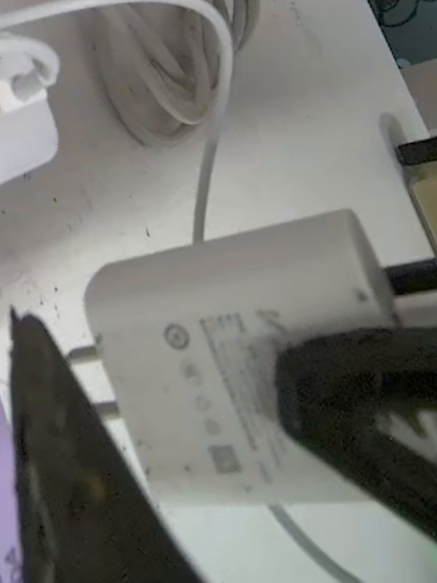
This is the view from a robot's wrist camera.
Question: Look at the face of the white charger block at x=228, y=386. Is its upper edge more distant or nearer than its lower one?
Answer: Nearer

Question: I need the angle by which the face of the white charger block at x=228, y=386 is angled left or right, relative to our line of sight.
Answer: 10° left

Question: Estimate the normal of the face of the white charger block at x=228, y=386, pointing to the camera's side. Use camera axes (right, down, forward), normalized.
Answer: (-0.15, 0.36, -0.92)

